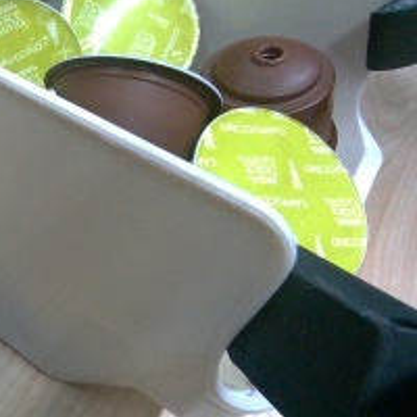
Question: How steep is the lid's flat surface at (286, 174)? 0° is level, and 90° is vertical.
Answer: 20 deg.

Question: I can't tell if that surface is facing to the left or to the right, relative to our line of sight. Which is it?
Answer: Right.

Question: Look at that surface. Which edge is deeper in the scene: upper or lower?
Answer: Upper.

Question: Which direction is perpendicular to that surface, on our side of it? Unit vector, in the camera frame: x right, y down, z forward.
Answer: x=0.52, y=-0.38, z=-0.77

